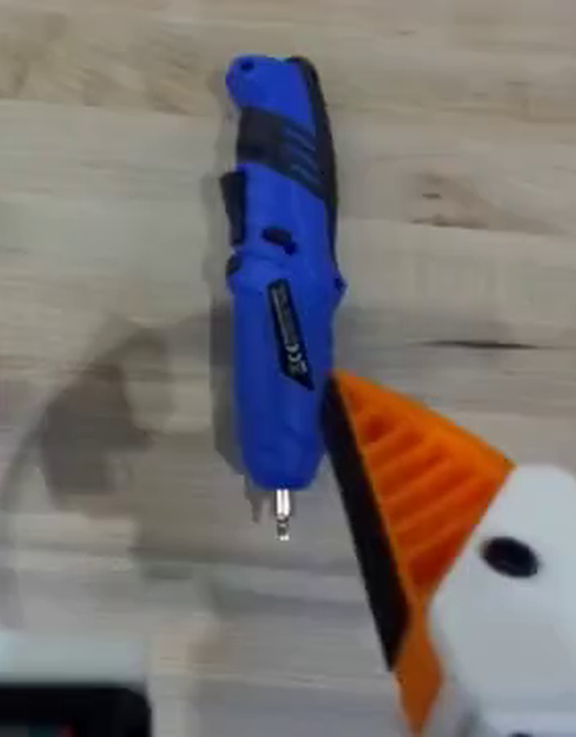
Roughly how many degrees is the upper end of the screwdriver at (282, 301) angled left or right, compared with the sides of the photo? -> 0 deg
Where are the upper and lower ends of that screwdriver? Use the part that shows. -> (283, 52) and (280, 539)
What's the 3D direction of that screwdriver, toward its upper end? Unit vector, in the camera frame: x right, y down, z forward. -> [0.01, -1.00, 0.07]
